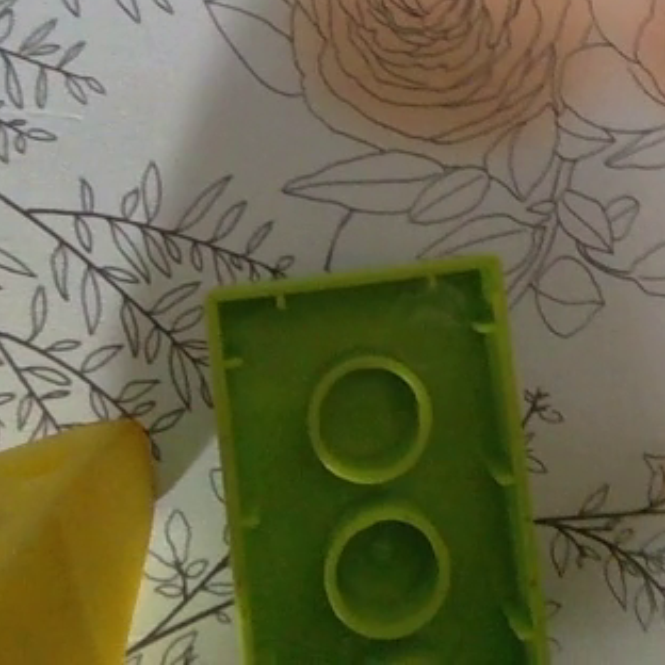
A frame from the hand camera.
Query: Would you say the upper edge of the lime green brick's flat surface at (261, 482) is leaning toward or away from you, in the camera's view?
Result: toward me
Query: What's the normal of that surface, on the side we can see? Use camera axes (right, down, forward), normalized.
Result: (0.05, 0.13, -0.99)
